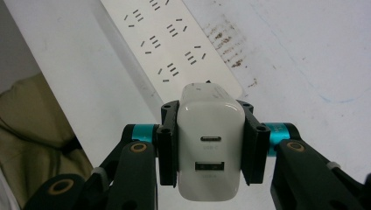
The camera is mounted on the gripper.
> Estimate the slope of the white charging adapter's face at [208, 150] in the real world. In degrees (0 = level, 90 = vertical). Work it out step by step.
Normal (right, down, forward): [0.01, 0.23, -0.97]
Up: [-0.09, -0.09, -0.99]
Result: 20°
